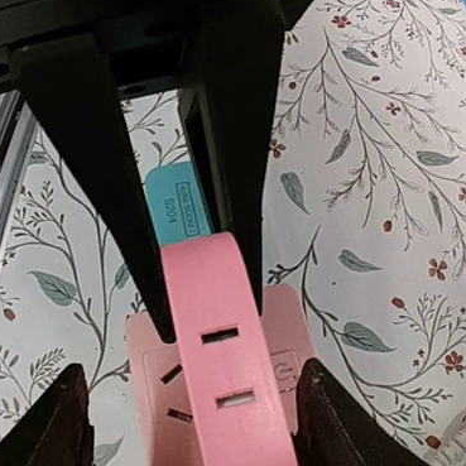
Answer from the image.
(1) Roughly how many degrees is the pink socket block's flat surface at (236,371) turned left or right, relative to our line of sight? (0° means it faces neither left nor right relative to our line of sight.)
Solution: 0 degrees
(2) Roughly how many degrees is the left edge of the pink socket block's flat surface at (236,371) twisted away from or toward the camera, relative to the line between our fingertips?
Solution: 5 degrees away
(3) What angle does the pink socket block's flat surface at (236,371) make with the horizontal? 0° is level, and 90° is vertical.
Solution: 3 degrees
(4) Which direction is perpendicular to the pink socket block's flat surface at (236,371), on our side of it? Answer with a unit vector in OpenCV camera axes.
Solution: [-0.01, -0.43, -0.90]
